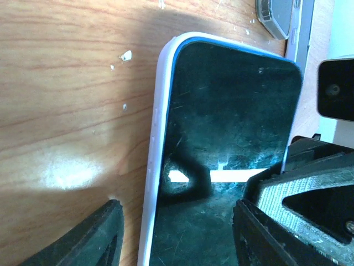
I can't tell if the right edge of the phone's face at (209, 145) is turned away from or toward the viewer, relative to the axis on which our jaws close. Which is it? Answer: Away from the viewer.
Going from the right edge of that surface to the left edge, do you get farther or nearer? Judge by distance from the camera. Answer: Nearer.
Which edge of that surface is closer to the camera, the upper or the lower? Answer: The upper edge.
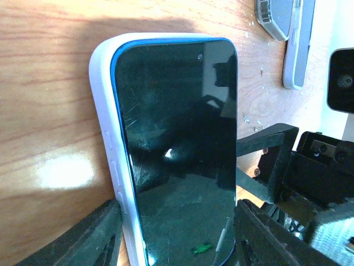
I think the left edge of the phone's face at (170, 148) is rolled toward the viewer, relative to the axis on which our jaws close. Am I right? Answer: Yes.
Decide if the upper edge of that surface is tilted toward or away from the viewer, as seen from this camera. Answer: Toward the viewer.
